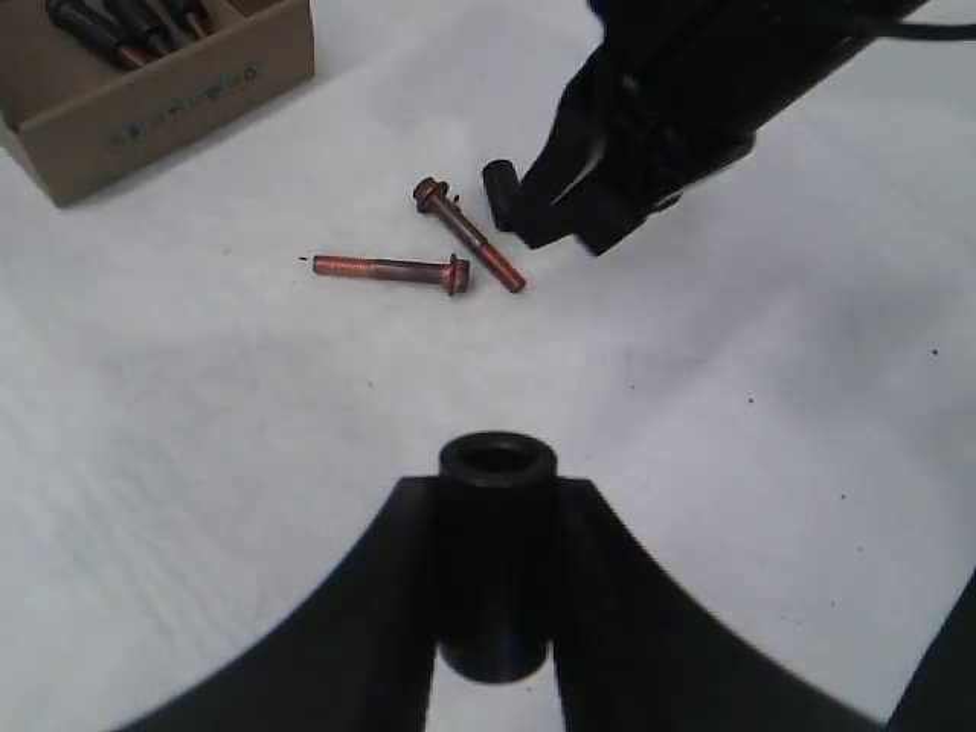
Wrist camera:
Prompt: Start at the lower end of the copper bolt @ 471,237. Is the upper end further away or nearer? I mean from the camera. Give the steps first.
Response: Ends: upper 419,184; lower 522,289
Axis, lower to upper (right, down, forward): [-0.67, -0.72, 0.18]
Result: Further away

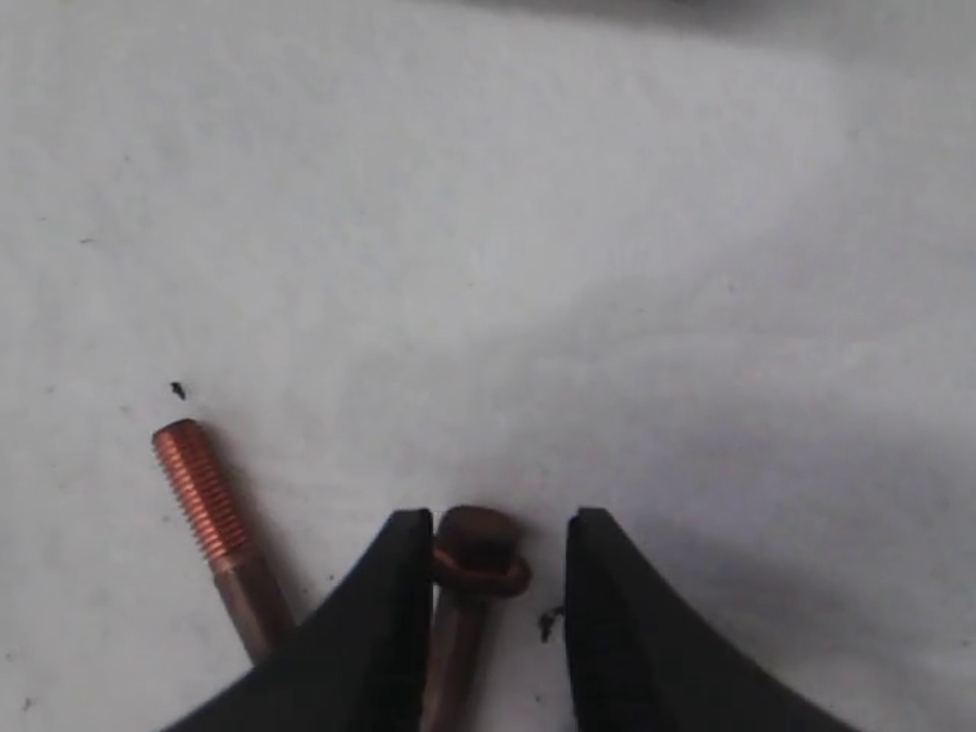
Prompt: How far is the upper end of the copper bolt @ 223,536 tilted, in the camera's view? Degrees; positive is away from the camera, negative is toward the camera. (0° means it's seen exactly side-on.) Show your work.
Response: Ends: upper 172,424; lower 275,651
Axis, lower to upper (right, down, forward): [-0.46, -0.89, 0.08]
Result: 2

